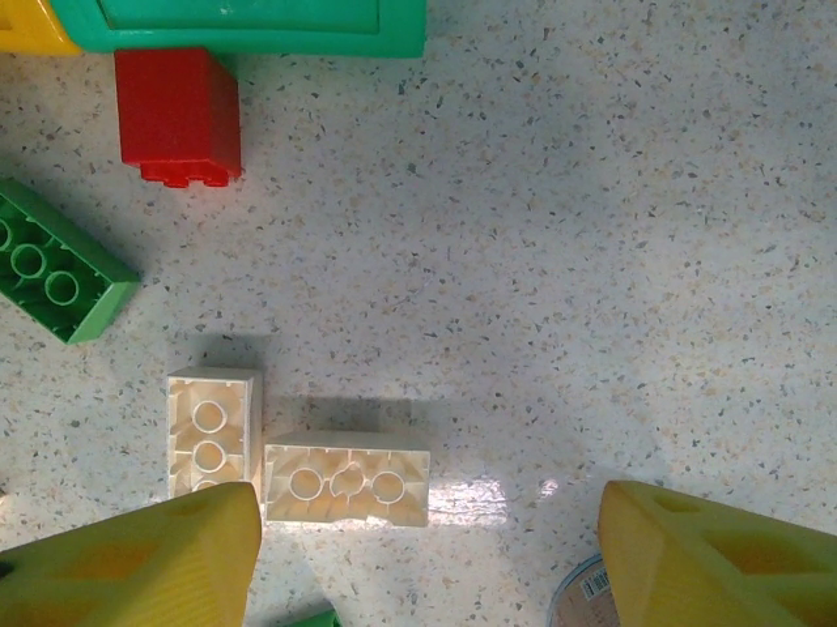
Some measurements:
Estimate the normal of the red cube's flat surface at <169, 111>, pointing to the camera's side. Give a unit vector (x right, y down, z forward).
[0.00, 0.09, -1.00]
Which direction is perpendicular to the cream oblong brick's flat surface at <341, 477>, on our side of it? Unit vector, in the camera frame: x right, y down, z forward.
[-0.04, 0.07, -1.00]
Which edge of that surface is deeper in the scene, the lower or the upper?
lower
